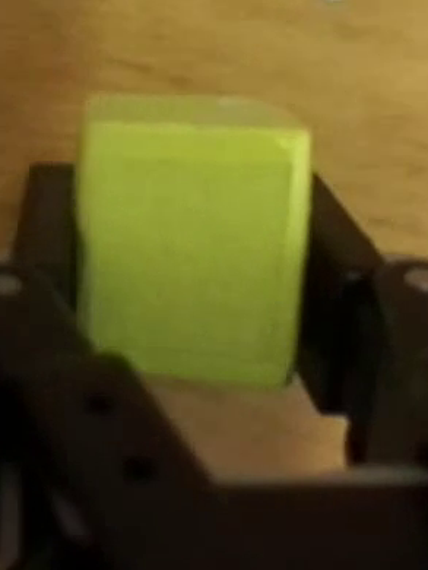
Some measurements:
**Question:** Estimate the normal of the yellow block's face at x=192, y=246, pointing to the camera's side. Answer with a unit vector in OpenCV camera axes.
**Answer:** x=0.10, y=0.26, z=-0.96

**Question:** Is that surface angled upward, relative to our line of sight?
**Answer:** No.

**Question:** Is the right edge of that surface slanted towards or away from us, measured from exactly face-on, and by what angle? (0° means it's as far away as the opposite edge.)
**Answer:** 5 deg away from us.

